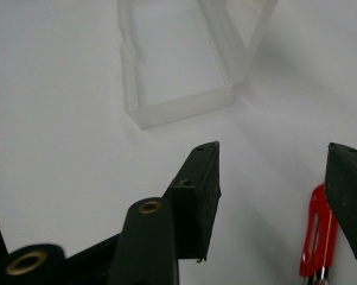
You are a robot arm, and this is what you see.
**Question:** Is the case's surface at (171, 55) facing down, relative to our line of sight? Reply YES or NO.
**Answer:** NO

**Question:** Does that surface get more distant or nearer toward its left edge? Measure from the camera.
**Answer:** more distant

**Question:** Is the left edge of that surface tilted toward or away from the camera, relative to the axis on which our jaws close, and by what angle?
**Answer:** away by 3°

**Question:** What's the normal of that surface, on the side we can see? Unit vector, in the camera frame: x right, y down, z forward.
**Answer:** [-0.26, -0.53, -0.81]

